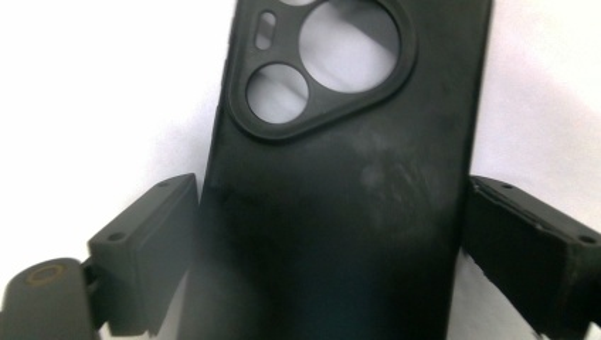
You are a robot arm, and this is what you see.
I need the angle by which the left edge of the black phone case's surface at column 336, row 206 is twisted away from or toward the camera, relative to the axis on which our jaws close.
1° away
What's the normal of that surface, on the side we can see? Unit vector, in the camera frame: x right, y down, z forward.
[-0.01, -0.01, -1.00]
